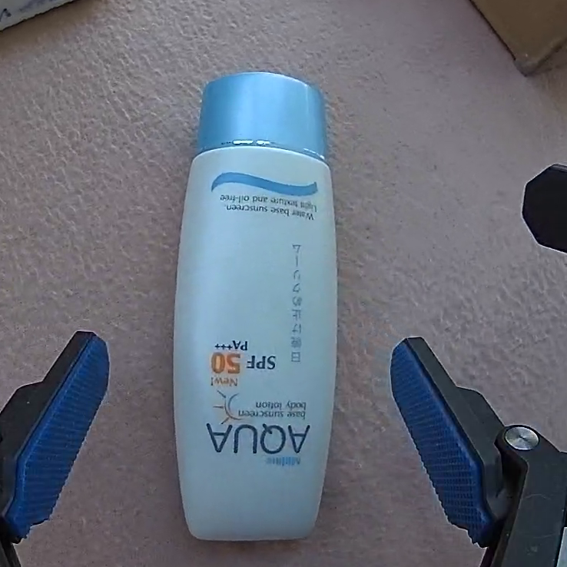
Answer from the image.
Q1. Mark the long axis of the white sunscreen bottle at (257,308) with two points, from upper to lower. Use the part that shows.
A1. (265,73) and (247,541)

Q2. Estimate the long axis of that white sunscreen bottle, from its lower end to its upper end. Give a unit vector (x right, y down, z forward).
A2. [0.02, -0.98, 0.21]

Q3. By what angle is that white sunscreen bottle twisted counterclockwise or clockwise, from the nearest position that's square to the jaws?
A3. Clockwise by 3 degrees

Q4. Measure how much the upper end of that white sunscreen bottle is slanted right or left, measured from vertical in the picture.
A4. Right by 2 degrees

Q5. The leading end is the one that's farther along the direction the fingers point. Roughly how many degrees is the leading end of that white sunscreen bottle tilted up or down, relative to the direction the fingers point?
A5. Up by 54 degrees

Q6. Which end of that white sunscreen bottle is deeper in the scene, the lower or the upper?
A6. The upper end

